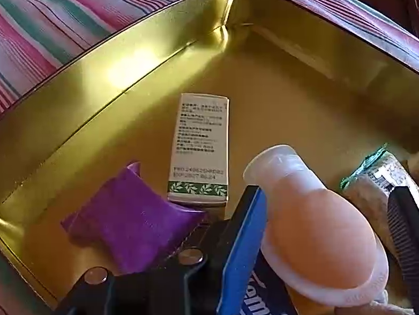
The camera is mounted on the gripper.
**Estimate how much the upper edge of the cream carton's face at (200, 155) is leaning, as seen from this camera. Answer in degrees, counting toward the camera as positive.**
-34

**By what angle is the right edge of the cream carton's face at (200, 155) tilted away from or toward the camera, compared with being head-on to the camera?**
Away by 4°

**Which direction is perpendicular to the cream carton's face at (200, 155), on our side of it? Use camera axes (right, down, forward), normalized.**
x=0.08, y=-0.56, z=-0.83

